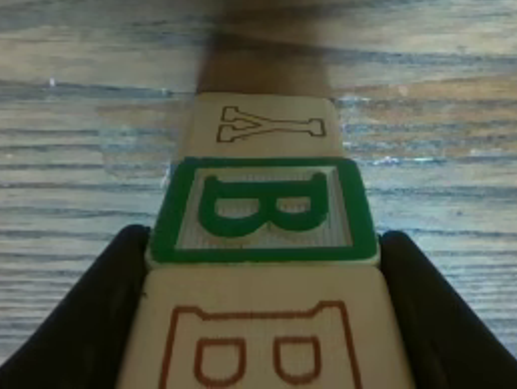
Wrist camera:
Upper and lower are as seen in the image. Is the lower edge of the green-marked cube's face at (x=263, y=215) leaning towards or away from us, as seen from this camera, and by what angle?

towards us by 54 degrees

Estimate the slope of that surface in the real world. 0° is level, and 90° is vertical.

85 degrees

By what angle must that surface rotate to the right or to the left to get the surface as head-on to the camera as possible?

turn it to the left by 2 degrees

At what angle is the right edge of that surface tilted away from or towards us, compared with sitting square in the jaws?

away from us by 2 degrees

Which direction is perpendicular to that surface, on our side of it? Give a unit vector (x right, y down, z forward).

[0.01, -0.83, -0.56]

